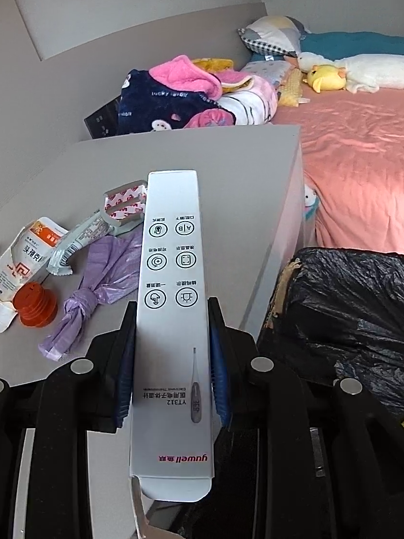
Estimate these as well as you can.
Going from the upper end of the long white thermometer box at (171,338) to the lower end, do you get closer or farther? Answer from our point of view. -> Closer.
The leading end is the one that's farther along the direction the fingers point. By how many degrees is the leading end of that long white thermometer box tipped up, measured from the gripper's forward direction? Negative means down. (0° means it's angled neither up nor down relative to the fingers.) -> 40
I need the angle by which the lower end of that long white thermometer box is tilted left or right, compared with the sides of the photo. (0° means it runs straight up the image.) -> 0 deg.
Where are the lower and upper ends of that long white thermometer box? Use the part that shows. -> (171,501) and (173,170)
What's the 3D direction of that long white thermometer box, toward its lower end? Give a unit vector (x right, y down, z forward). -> (0.05, 0.88, -0.47)
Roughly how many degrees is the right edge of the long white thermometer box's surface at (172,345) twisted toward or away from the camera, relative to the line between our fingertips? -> Away by 1 deg.
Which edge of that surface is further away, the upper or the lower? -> Upper.
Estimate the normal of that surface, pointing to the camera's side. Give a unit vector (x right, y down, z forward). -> (0.10, -0.47, -0.88)
